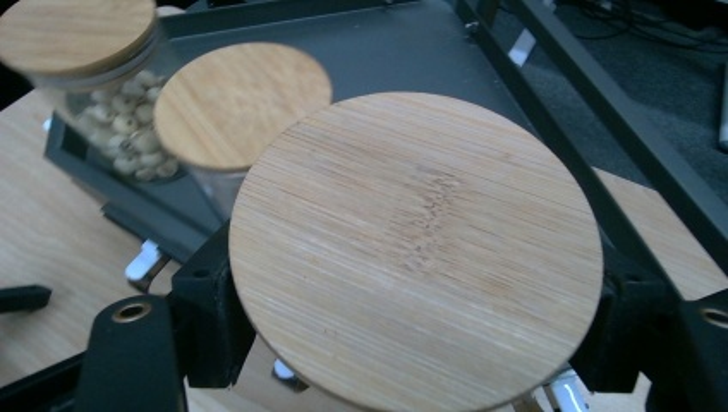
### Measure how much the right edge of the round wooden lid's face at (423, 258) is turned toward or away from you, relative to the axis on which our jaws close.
1° toward.

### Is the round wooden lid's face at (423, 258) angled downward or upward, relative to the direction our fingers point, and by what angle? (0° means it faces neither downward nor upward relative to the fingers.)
44° up.

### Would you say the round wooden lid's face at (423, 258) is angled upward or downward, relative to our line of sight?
Up.

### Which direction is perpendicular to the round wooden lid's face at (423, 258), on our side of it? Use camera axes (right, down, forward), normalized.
x=-0.01, y=-0.44, z=-0.90

